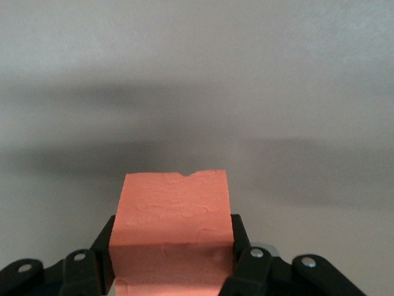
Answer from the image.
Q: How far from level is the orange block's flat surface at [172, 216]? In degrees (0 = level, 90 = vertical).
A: 72 degrees
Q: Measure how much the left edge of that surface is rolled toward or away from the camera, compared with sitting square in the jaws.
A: away from the camera by 2 degrees
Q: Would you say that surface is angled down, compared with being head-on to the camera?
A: no
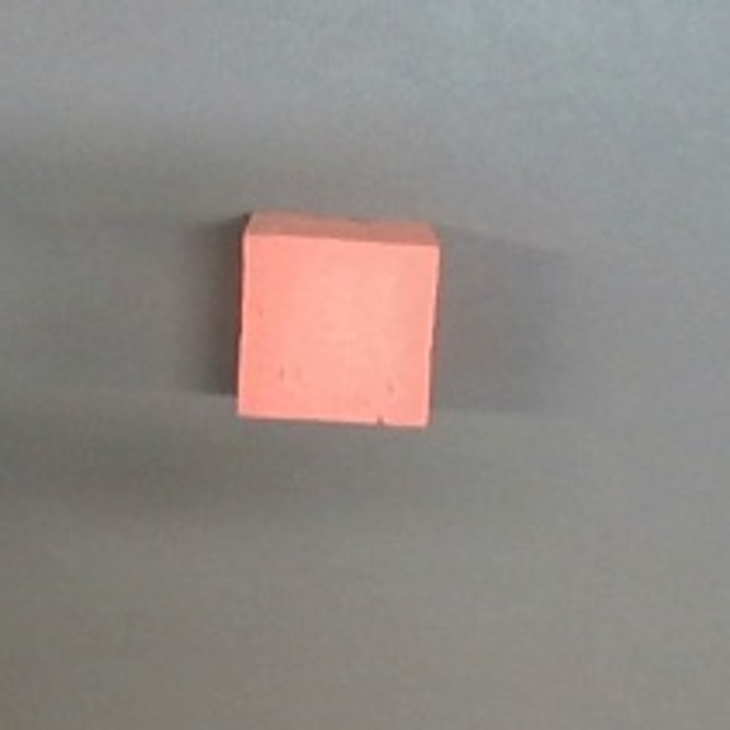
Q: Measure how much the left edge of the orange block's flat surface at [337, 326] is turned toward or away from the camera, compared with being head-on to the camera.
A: away from the camera by 2 degrees
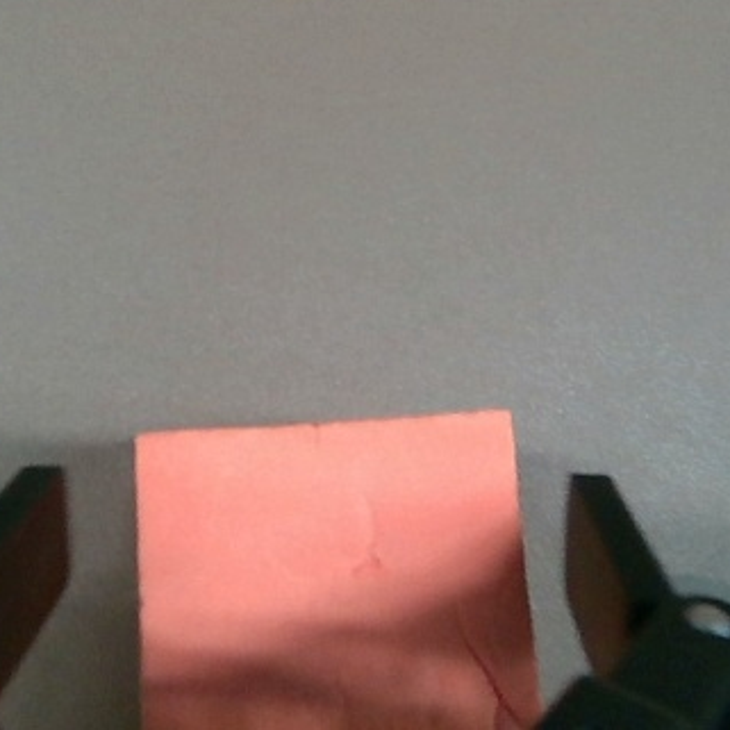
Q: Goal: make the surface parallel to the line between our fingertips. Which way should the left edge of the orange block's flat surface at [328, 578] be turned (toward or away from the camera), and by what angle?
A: turn it away from the camera by 10 degrees
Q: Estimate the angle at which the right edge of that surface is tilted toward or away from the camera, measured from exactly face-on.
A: away from the camera by 7 degrees
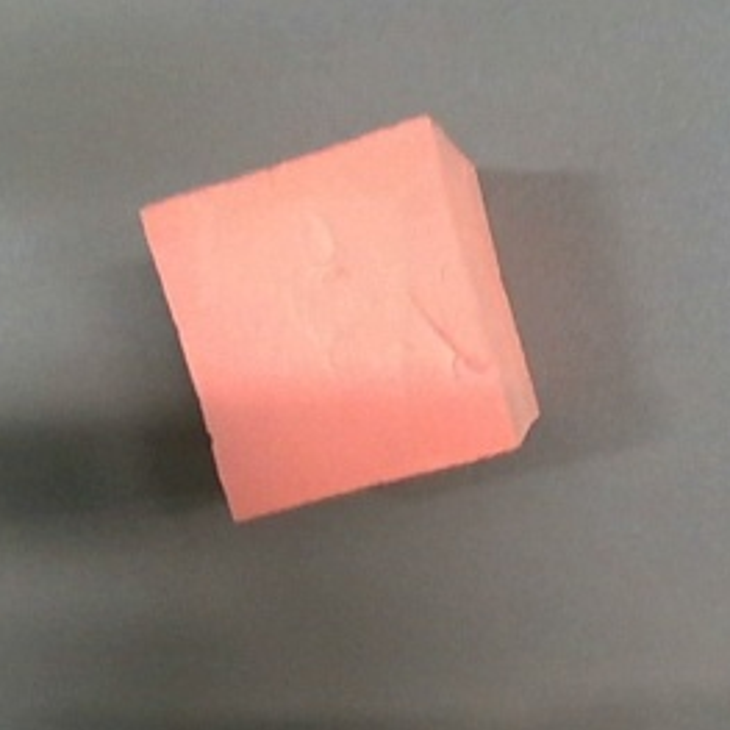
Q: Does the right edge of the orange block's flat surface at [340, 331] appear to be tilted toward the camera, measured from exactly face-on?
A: yes
